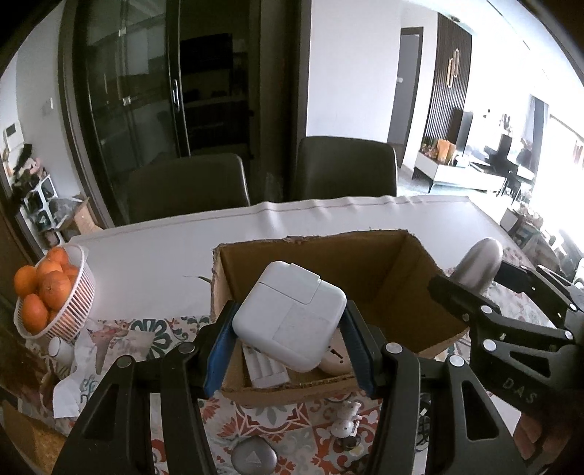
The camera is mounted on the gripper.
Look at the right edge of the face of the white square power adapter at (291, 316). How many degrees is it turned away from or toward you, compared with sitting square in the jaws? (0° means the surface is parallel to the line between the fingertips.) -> 2 degrees away
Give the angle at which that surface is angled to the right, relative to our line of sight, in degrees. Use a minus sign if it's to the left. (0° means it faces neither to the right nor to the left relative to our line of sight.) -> 4
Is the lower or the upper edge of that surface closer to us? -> lower
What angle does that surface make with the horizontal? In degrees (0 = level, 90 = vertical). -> 15 degrees
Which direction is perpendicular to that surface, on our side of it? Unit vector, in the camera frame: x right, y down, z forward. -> [0.06, -0.55, -0.83]
